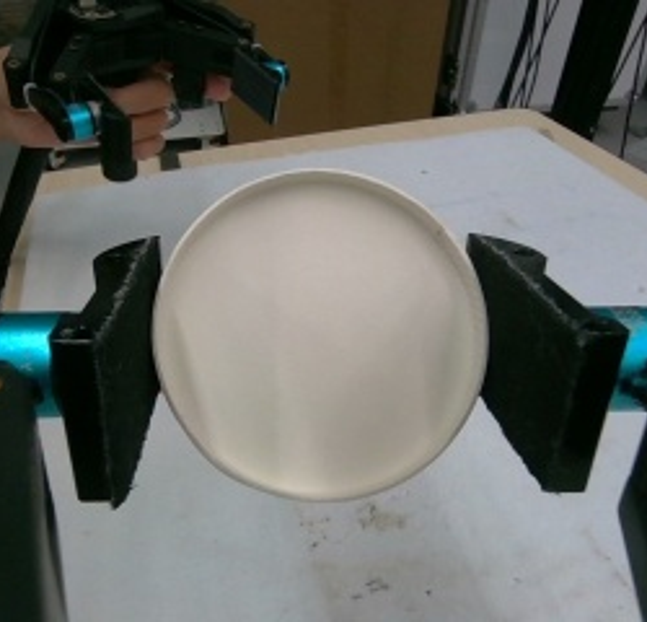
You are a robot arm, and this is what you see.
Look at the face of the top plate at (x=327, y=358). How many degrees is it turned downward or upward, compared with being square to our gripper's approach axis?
16 degrees up
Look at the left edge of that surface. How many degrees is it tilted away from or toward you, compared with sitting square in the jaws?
4 degrees away
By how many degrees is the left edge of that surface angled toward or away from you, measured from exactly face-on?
2 degrees toward
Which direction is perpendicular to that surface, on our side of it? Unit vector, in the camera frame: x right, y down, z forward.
(0.02, 0.03, -1.00)
